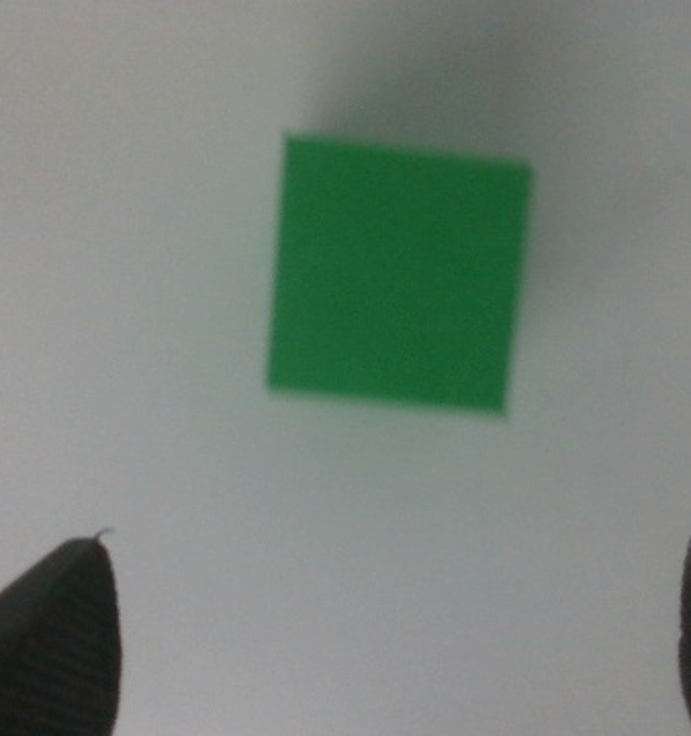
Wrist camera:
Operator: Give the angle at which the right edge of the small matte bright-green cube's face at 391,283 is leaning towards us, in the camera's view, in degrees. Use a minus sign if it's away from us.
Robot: -4
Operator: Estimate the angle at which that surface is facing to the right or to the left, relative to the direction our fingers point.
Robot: right by 3°
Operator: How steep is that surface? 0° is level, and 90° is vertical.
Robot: 0°
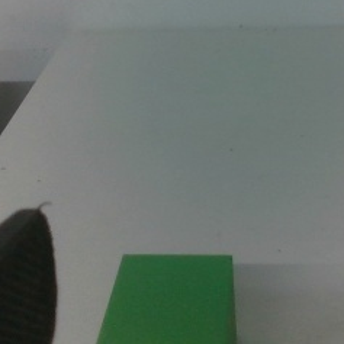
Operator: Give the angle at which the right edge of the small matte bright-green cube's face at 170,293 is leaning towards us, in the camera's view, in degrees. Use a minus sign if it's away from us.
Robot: 8
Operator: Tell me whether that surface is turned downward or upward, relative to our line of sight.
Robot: up
